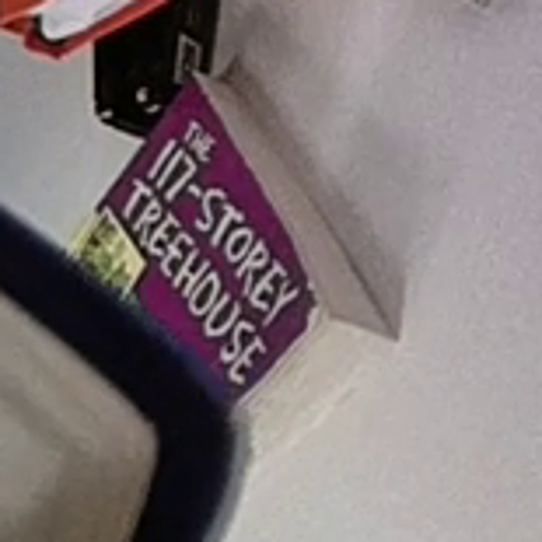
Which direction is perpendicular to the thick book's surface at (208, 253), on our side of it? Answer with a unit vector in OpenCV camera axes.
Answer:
[-0.70, -0.26, -0.67]
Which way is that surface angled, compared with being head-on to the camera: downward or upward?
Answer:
upward
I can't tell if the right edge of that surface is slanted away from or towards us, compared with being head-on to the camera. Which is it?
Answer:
towards us
